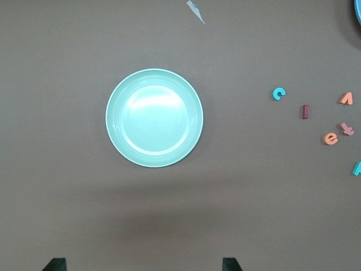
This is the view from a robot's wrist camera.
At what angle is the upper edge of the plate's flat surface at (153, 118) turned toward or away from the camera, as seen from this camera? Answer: 0°
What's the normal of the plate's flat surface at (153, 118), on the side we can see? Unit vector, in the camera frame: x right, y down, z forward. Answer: (0.08, 0.06, -1.00)
